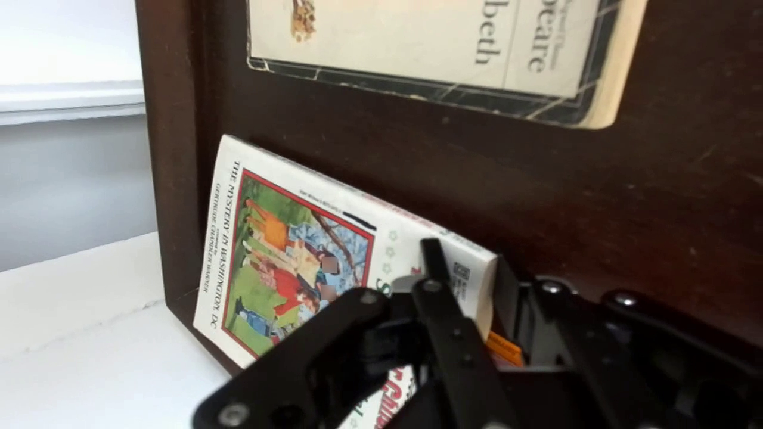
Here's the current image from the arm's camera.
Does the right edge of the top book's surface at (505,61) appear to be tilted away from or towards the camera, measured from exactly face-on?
towards the camera
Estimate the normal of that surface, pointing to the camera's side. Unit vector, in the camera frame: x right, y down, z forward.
[-0.71, 0.21, -0.67]
